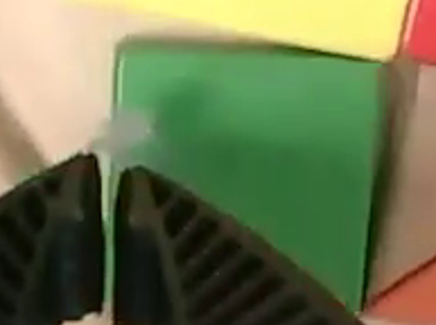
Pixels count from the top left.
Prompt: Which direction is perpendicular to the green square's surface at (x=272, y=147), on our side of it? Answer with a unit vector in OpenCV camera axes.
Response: [0.07, 0.27, -0.96]

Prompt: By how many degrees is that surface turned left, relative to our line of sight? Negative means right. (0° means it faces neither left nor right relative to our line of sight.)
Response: -7

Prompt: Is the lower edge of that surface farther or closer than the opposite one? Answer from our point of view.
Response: Farther.

